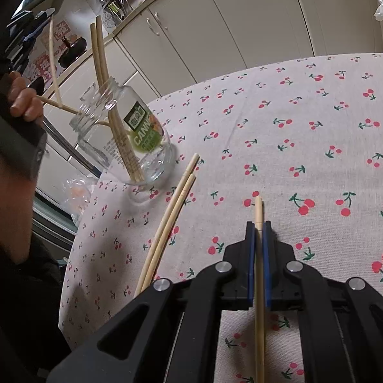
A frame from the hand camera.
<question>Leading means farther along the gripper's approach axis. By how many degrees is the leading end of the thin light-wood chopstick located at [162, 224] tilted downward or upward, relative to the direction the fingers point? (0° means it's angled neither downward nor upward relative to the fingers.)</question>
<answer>48° upward</answer>
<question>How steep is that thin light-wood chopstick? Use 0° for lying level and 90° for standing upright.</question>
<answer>1°</answer>
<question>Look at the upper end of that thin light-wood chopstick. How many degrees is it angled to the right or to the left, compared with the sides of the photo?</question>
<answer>23° to the right</answer>
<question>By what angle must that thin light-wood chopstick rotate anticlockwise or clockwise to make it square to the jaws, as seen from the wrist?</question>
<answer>Turn it 23° anticlockwise</answer>
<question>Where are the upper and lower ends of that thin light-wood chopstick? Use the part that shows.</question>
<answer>[197, 153] and [135, 297]</answer>
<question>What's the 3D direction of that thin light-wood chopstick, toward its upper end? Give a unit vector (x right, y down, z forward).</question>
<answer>[0.42, -0.87, 0.26]</answer>
